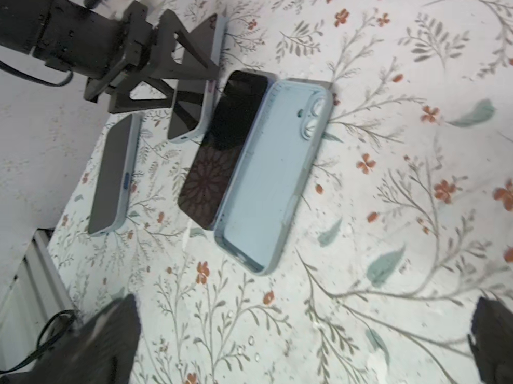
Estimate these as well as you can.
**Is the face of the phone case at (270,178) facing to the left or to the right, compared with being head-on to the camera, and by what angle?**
To the left by 44°

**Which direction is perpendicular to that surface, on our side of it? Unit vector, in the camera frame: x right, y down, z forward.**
[-0.70, -0.23, -0.68]

